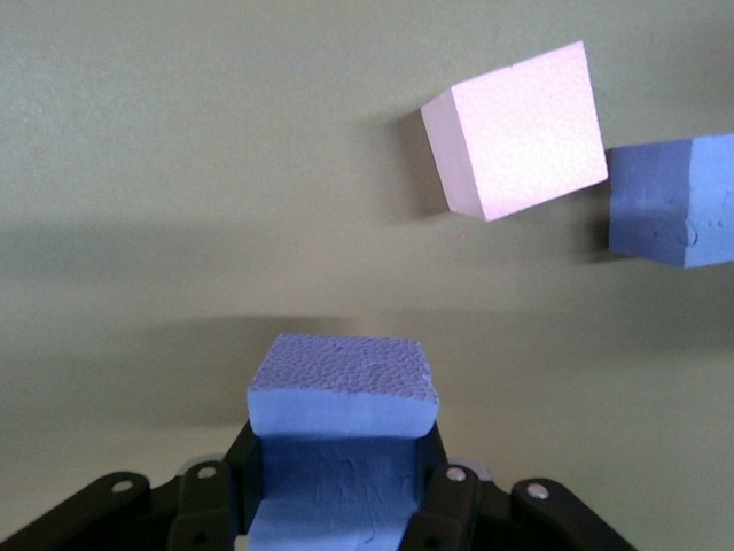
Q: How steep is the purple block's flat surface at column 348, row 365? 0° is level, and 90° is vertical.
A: 88 deg.
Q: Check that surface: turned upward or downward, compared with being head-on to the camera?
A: Up.
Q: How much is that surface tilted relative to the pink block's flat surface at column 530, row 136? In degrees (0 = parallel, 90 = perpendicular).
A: 88 deg.
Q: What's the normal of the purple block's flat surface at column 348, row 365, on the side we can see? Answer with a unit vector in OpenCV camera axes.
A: (0.07, -0.98, -0.19)
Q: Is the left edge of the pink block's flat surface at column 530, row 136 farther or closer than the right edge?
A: Closer.
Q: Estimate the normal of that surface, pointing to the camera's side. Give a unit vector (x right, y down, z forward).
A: (0.09, 0.23, -0.97)
